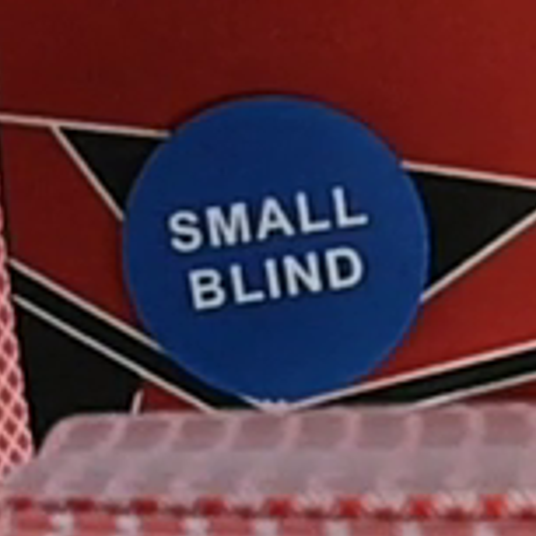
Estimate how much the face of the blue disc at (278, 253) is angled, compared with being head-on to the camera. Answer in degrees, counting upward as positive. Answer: -9
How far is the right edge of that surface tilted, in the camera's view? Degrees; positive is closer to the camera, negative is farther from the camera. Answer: 7
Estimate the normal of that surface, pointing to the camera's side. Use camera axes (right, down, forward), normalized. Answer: (-0.12, 0.16, -0.98)
